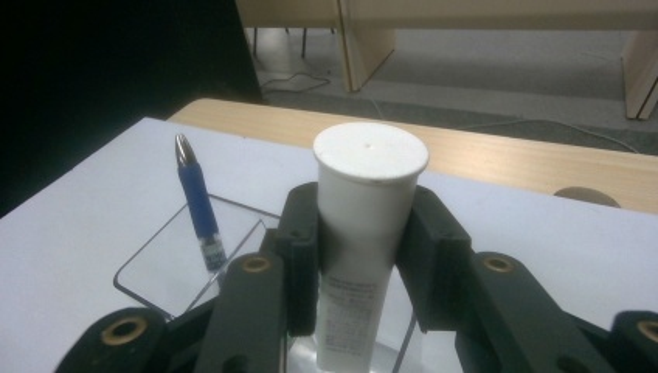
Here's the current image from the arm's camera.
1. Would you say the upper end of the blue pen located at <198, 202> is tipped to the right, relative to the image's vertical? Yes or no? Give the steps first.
Ends: upper <179, 134>; lower <218, 269>
Result: no
